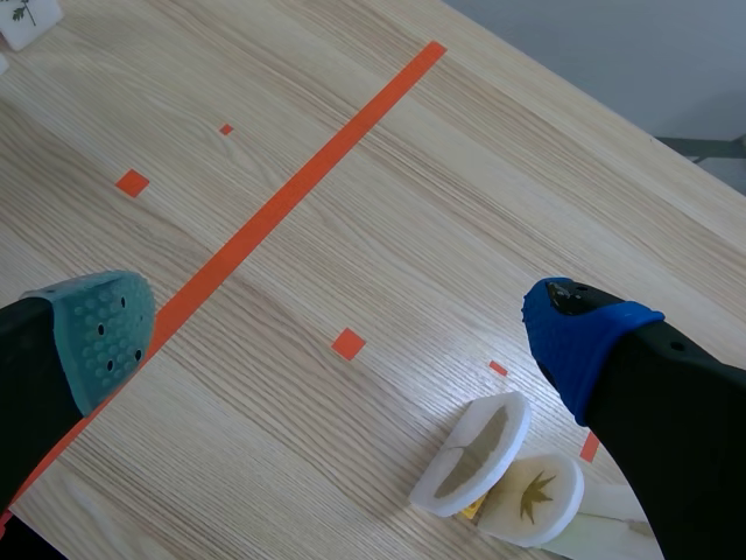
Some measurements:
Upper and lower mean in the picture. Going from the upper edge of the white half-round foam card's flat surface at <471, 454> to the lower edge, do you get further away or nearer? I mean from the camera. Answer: nearer
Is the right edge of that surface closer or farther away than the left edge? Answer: closer
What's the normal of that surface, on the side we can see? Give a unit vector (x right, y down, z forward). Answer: x=-0.75, y=-0.66, z=0.05
